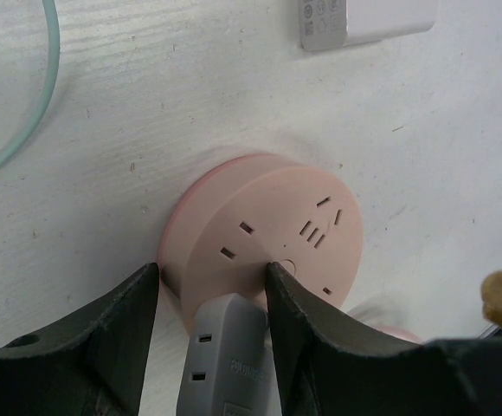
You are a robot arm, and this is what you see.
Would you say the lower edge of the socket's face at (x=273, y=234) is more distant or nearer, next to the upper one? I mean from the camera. More distant
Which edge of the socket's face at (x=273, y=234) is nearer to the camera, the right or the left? Left
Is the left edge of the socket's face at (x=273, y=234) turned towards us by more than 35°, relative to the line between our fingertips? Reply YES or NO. NO
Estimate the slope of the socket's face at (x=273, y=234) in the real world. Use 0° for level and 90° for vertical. 1°
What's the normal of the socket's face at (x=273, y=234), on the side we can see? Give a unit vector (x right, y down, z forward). x=0.49, y=0.31, z=-0.81
